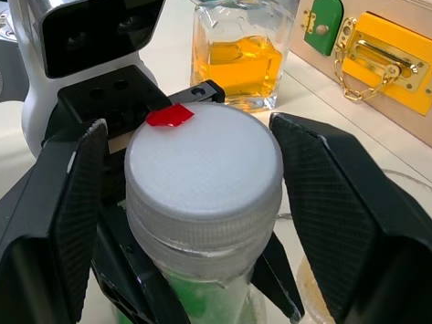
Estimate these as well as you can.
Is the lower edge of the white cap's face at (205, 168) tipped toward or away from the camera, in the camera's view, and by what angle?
40 degrees toward the camera
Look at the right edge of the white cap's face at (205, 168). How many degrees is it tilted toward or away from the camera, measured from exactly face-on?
0 degrees
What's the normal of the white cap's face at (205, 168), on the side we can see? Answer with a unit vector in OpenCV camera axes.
[0.02, -0.66, -0.75]
